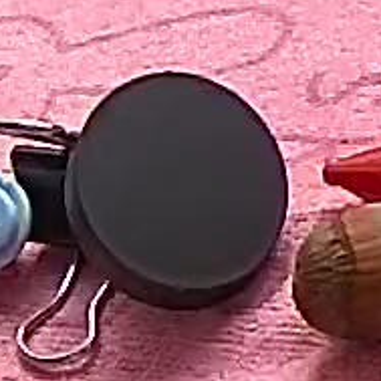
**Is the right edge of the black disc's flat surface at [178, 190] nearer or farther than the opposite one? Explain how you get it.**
Normal (right, down, forward): (0.26, -0.40, -0.88)
Result: Farther.

